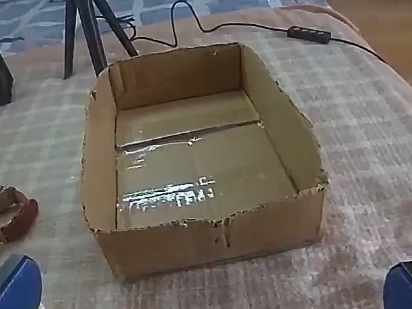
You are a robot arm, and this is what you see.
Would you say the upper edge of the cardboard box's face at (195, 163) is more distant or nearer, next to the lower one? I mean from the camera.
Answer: More distant
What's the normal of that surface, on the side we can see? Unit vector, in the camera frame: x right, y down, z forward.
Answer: [-0.11, -0.78, -0.62]
